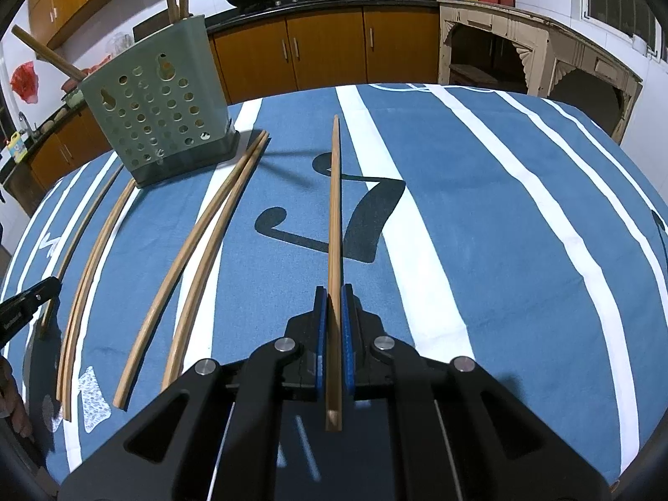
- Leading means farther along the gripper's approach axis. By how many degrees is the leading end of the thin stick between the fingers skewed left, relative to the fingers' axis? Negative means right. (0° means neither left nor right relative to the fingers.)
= -1
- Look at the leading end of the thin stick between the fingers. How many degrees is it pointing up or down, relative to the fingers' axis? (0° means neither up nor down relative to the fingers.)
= up by 35 degrees
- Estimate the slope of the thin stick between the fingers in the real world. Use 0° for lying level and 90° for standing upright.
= 0 degrees
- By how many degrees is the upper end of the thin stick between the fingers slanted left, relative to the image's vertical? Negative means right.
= -1
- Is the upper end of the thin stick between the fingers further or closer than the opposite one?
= further
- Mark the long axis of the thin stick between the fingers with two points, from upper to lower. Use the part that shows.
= x=336, y=115 and x=333, y=431
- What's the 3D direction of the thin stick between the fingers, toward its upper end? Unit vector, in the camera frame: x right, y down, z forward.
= (0.01, -0.82, 0.58)
